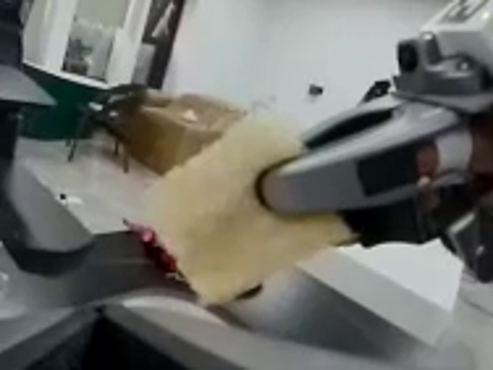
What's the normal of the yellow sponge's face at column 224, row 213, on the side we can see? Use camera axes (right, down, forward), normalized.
(0.21, 0.01, -0.98)
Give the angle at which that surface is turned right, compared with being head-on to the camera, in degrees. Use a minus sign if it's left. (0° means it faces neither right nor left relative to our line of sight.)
9
